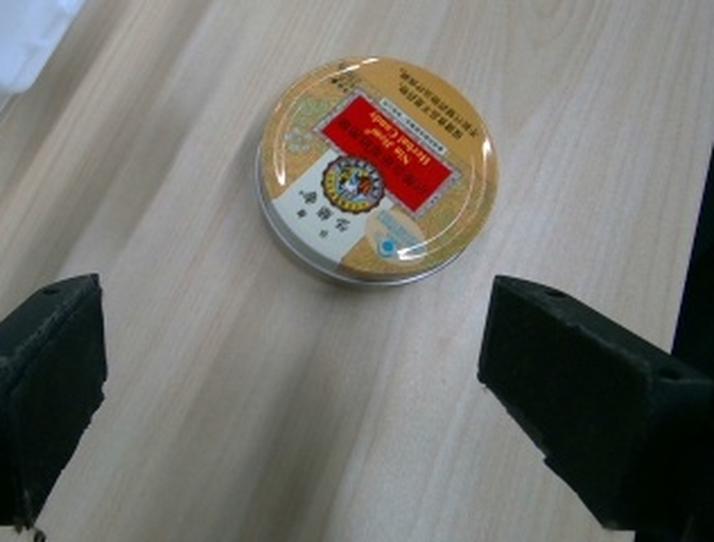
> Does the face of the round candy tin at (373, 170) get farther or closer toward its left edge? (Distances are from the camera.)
Closer
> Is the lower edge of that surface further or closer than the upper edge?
Closer
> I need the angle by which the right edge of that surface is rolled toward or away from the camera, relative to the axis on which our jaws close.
Away by 2°
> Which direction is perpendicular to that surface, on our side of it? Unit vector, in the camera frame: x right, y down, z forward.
x=0.24, y=-0.26, z=-0.94
